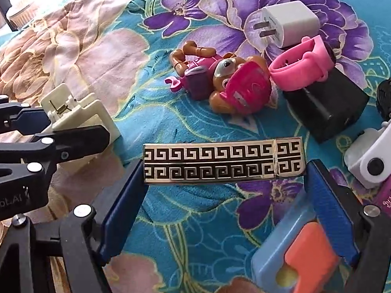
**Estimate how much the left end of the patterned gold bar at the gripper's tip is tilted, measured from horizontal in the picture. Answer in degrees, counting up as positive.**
-4

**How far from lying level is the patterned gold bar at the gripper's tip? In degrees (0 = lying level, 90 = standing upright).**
2°

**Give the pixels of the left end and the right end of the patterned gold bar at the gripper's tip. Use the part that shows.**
x=143, y=166 and x=304, y=154

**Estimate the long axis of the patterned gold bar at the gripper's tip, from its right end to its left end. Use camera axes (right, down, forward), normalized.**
x=-0.99, y=0.06, z=0.10

